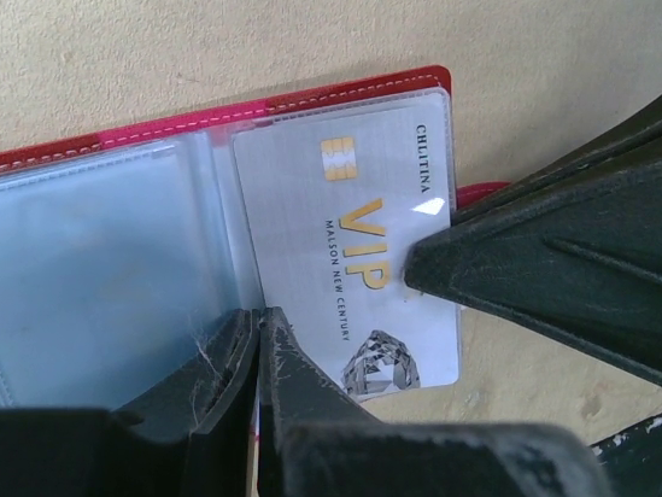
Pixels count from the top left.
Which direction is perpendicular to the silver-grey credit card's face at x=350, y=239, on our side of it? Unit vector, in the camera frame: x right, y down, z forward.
[0.24, 0.35, -0.91]

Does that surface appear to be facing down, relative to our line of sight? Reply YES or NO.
YES

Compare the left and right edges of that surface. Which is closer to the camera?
the left edge

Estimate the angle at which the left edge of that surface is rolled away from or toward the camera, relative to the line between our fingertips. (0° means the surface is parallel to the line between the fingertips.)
9° toward the camera

